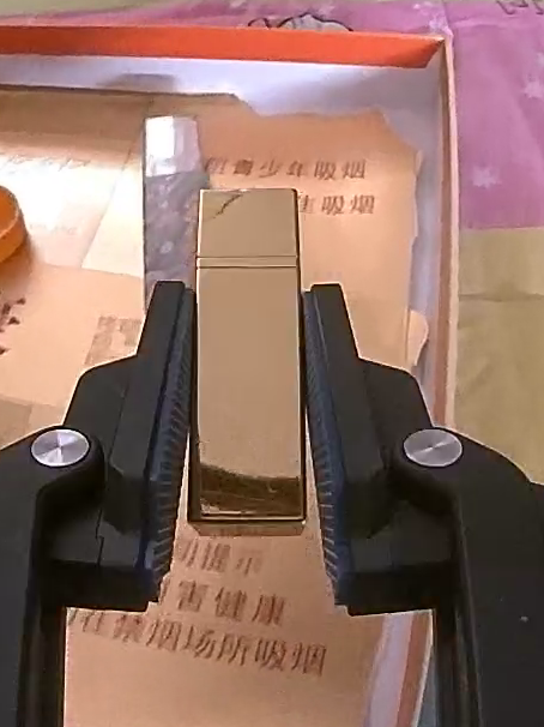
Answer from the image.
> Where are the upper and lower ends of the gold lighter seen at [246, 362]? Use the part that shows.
[246, 188] and [247, 534]
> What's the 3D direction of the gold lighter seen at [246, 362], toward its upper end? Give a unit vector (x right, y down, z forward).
(-0.02, -0.96, 0.29)
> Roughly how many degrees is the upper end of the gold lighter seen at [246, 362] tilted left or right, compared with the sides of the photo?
0°
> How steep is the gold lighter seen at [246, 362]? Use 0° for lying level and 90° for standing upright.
11°
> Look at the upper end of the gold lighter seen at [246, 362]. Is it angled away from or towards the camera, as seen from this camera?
away from the camera
